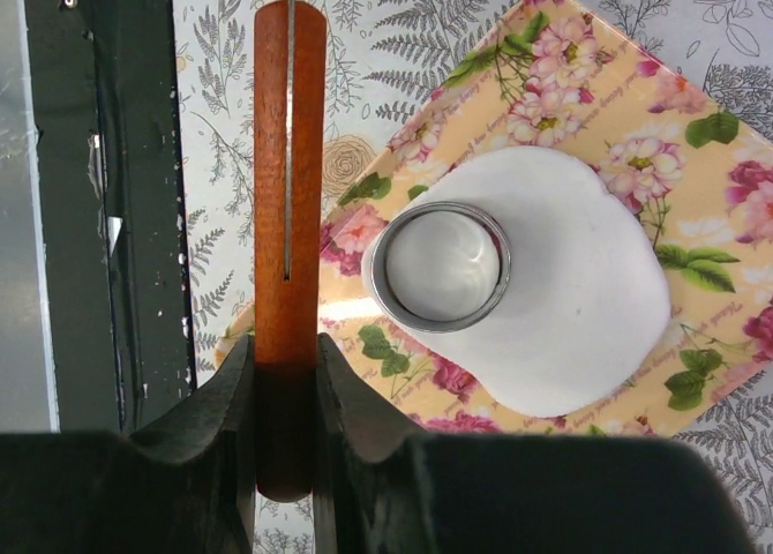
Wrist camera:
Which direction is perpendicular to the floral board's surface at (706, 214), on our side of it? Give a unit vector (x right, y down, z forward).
(-0.05, 0.02, -1.00)

